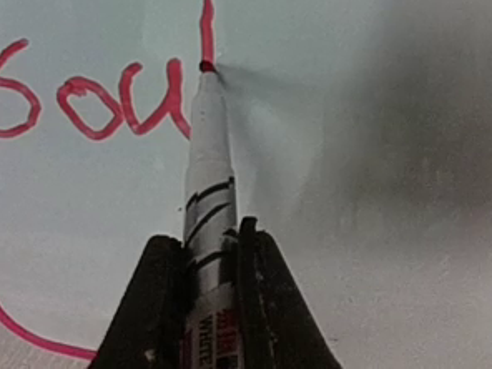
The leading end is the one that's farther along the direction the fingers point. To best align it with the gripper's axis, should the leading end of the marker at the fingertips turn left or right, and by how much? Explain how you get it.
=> Ends: upper (205, 62); lower (215, 368)
Axis, lower to upper (right, down, forward): (-0.08, -0.64, 0.76)
Fingers: (-0.05, -0.74, 0.67)
Result: Turn it right by 1°.
